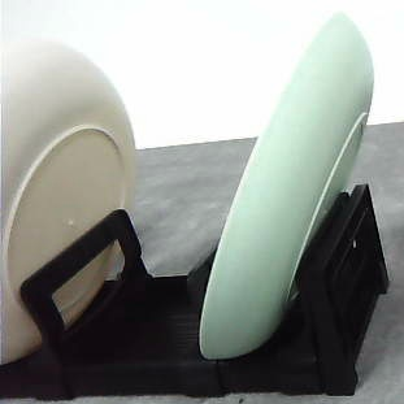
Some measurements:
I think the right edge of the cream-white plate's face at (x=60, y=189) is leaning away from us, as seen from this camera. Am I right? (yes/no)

yes

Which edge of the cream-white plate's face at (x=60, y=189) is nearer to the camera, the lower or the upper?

upper

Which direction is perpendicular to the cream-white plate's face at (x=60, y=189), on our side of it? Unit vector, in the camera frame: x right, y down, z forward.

(0.90, 0.29, -0.31)

